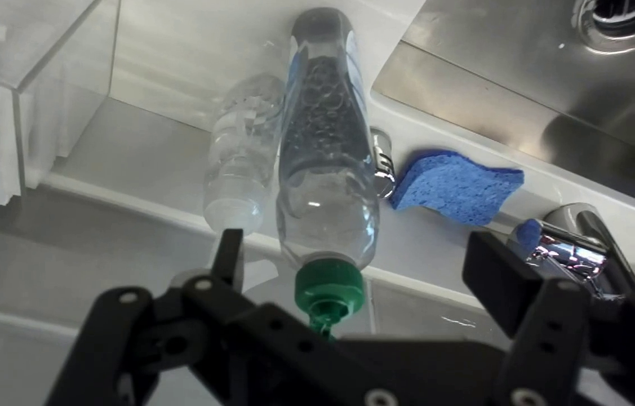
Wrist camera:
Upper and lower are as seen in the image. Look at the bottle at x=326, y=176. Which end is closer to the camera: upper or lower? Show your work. Ends: upper x=319, y=8; lower x=333, y=336
Axis, lower to upper (right, down, forward): x=-0.03, y=-0.86, z=0.50
Result: the lower end
